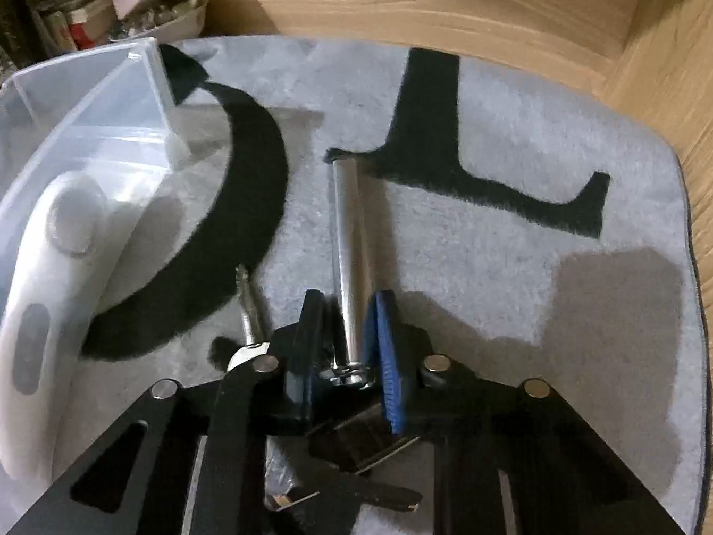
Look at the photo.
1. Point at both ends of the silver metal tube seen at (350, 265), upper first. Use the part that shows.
(344, 157) and (355, 373)
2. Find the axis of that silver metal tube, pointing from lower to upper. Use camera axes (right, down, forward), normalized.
[-0.05, -0.88, 0.47]
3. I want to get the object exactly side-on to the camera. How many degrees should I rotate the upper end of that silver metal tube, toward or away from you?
Turn it toward me by 32°.
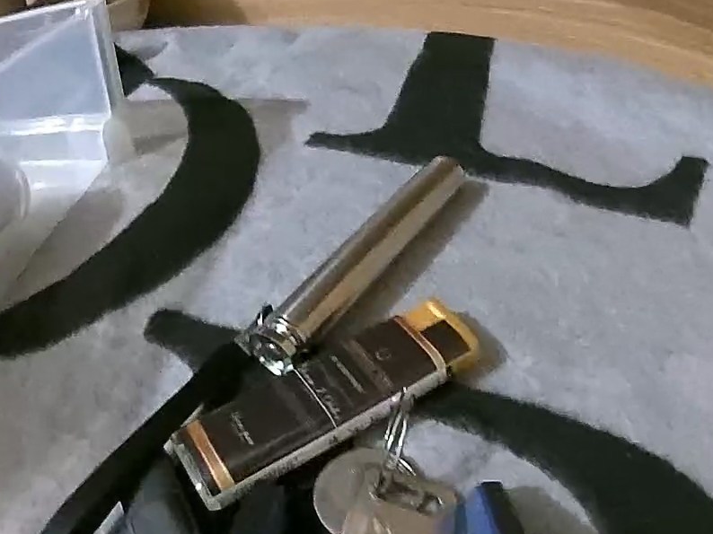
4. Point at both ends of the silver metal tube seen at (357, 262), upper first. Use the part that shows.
(456, 163) and (260, 364)
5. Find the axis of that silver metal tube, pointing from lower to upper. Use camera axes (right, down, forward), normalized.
[0.56, -0.58, 0.60]
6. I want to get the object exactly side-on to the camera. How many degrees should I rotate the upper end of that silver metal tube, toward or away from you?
Turn it toward me by 40°.
